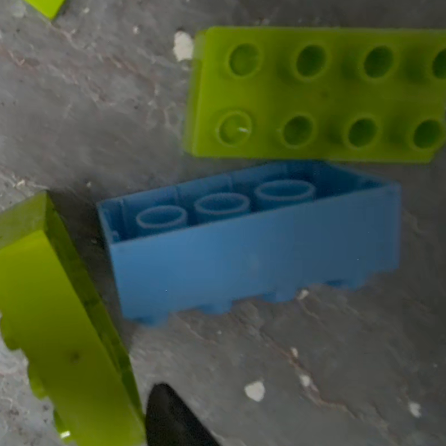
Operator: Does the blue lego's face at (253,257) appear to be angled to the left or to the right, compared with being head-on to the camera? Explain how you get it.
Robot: Normal (right, down, forward): x=0.38, y=0.33, z=-0.86
Result: Right
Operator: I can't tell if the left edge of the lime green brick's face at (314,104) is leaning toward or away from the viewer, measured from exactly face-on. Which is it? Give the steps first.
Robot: Normal (right, down, forward): x=0.39, y=0.38, z=-0.84
Result: Toward
